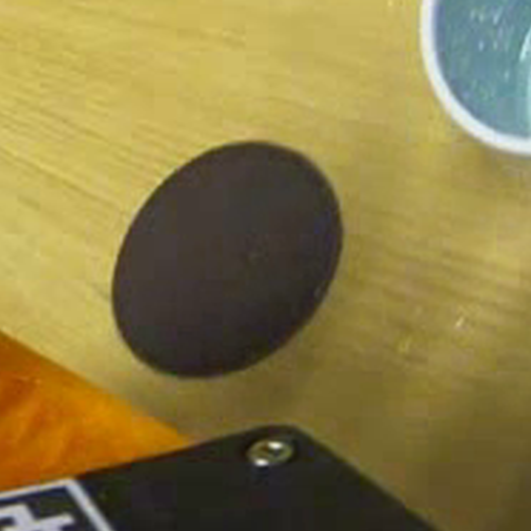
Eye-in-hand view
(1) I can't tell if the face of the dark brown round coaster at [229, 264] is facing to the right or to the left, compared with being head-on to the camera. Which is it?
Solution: to the left
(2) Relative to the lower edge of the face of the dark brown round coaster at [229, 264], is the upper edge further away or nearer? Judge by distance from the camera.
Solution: further away
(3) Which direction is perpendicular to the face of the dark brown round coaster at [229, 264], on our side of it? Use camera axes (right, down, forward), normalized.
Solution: (-0.43, -0.18, -0.88)
